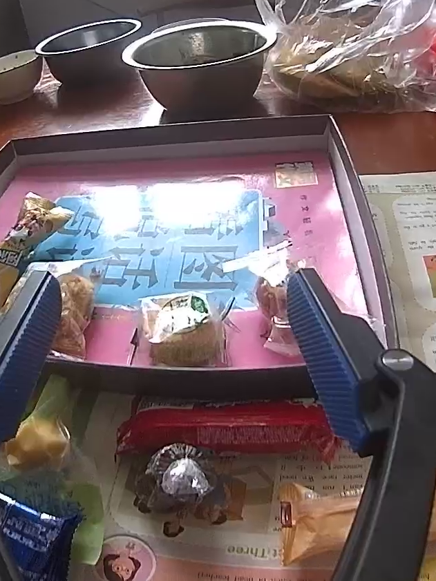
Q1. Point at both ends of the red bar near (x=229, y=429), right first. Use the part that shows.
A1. (x=341, y=425) and (x=118, y=420)

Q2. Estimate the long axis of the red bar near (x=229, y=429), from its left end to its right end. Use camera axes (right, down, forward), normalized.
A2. (0.99, 0.00, -0.10)

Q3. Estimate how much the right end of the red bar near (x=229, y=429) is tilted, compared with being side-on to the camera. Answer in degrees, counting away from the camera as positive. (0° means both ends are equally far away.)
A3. -4

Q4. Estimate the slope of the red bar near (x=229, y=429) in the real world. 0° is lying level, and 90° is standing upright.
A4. 1 degree

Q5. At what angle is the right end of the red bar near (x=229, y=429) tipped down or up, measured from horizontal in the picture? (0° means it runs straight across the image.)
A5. down by 1 degree

